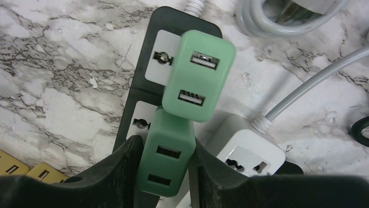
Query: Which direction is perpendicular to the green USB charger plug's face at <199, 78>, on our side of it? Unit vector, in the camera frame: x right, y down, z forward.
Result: [0.02, 0.29, -0.96]
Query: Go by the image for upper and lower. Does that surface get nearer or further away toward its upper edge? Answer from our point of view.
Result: nearer
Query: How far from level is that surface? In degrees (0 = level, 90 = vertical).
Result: 2°
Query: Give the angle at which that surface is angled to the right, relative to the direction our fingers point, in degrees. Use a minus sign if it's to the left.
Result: -2
